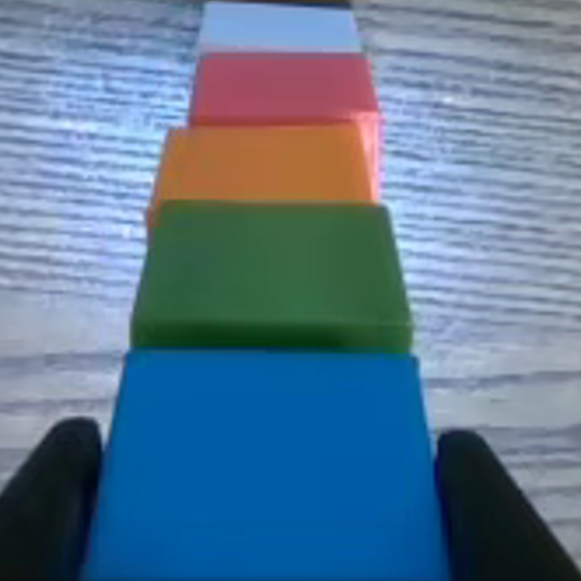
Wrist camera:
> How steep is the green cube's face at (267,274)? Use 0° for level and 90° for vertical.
86 deg
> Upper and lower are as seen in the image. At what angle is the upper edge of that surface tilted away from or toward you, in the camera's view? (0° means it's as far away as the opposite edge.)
away from me by 58 deg
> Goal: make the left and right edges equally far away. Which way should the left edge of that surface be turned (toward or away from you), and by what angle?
turn it toward me by 2 deg
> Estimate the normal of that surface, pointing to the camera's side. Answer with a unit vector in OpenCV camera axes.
(-0.01, -0.84, -0.54)
